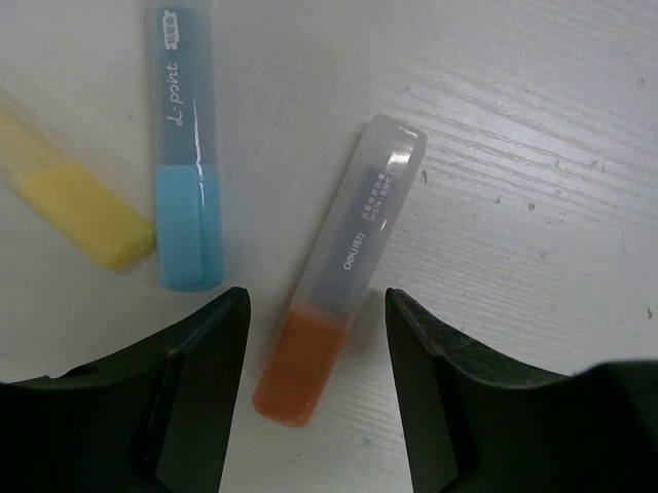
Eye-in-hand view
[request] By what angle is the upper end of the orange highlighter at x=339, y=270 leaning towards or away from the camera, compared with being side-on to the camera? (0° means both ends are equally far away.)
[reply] 0°
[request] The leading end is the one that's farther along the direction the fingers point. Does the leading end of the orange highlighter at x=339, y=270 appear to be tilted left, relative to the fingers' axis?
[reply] no
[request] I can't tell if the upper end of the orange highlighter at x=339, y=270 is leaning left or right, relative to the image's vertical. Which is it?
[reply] right
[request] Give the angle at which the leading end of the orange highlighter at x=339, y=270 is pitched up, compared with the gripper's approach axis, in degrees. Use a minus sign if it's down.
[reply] 36
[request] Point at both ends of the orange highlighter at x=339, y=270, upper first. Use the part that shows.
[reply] x=397, y=120 and x=280, y=423
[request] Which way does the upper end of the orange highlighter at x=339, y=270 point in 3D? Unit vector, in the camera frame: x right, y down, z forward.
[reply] (0.36, -0.93, 0.05)
